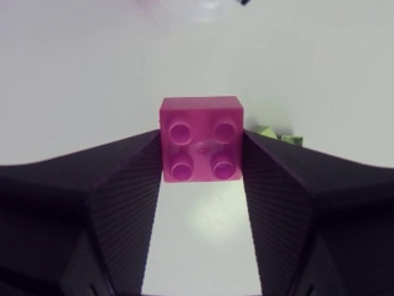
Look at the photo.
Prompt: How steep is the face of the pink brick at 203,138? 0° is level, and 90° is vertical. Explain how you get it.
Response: Normal (right, down, forward): x=0.00, y=0.44, z=-0.90
Up: x=0.17, y=0.12, z=-0.98
Result: 22°

